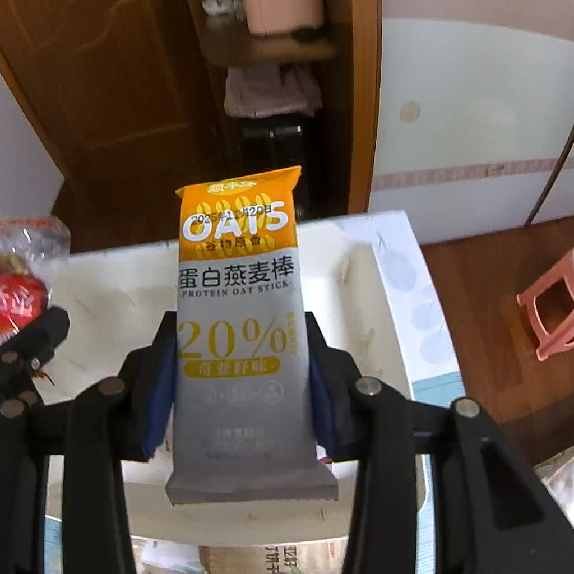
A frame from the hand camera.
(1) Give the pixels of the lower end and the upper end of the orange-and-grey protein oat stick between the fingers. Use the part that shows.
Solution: <245, 508> and <236, 168>
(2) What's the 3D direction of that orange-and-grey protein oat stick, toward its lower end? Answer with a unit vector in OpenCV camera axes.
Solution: [0.09, 0.93, -0.35]
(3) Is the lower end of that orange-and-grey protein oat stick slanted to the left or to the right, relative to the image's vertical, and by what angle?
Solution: 2 degrees to the right
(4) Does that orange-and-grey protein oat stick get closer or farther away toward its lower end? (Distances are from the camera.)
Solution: closer
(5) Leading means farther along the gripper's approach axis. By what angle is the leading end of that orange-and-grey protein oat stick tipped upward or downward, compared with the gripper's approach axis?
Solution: 45 degrees upward
